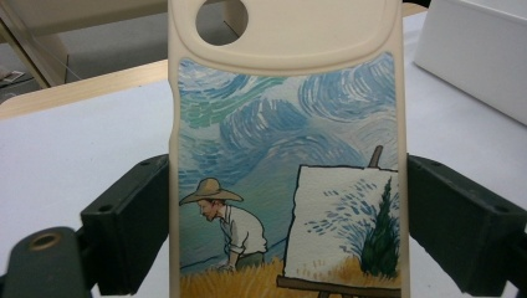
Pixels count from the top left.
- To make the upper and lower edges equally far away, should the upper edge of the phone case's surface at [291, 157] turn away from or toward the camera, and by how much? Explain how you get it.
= Normal (right, down, forward): [0.01, -0.02, -1.00]
Result: 0°
